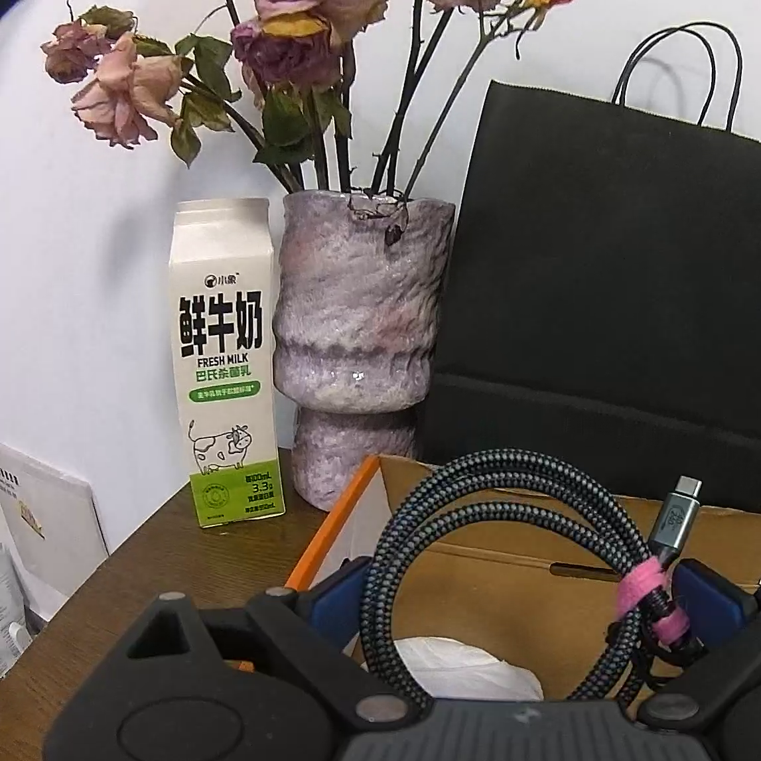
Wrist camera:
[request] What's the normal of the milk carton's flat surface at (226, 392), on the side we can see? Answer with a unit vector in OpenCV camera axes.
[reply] [0.33, 0.31, -0.89]
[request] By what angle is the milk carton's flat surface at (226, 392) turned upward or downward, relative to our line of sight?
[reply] Downward by 19°
